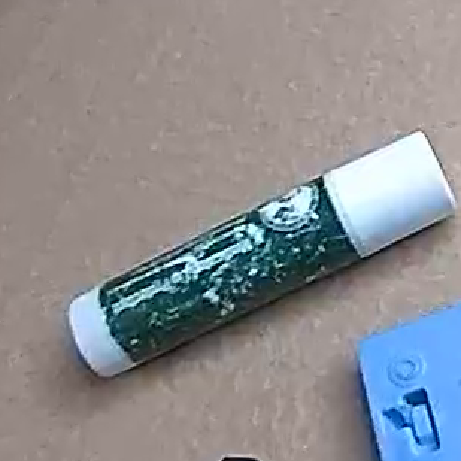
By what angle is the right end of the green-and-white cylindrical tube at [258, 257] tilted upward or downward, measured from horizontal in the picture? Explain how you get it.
Ends: right [441, 168]; left [77, 349]
Result: 27 deg up
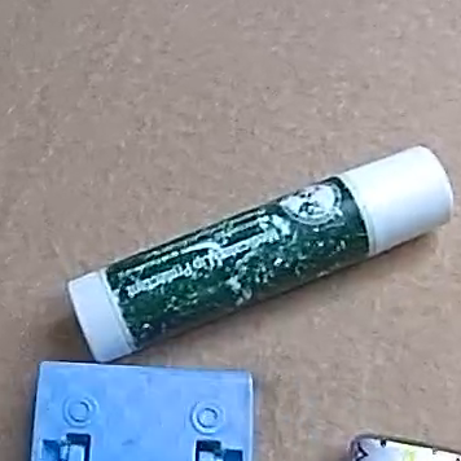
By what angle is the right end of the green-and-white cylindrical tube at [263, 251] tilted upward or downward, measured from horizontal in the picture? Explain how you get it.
Ends: right [447, 174]; left [78, 329]
Result: 23 deg up
